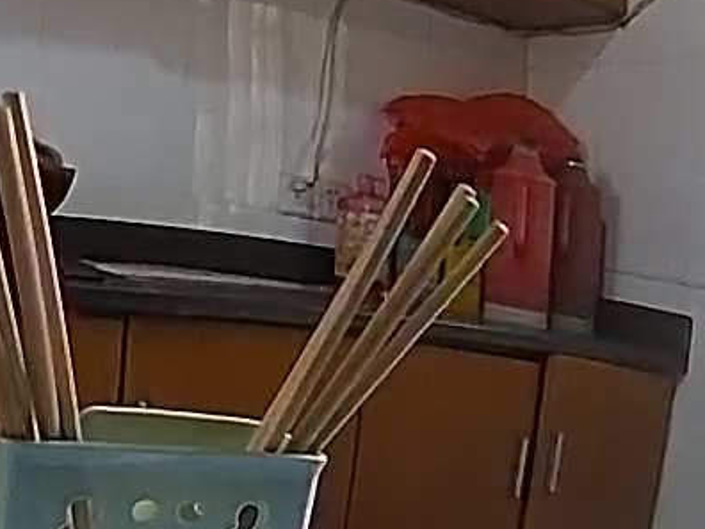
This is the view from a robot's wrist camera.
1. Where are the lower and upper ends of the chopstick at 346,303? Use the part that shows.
258,455 and 429,150
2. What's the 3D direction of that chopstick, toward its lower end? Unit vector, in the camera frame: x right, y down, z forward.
(-0.50, 0.86, 0.05)
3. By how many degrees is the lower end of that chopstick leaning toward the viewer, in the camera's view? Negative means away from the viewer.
-5
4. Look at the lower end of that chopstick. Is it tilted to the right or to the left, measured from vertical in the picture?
Left.
